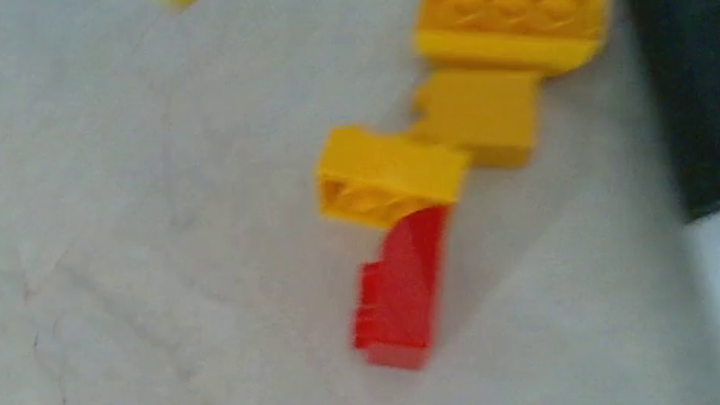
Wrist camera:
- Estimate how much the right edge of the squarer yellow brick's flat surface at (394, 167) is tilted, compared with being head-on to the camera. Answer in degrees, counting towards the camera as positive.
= -3
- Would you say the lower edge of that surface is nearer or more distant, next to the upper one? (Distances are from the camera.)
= nearer
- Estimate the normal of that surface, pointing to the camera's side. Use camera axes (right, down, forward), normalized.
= x=0.00, y=-0.48, z=-0.88
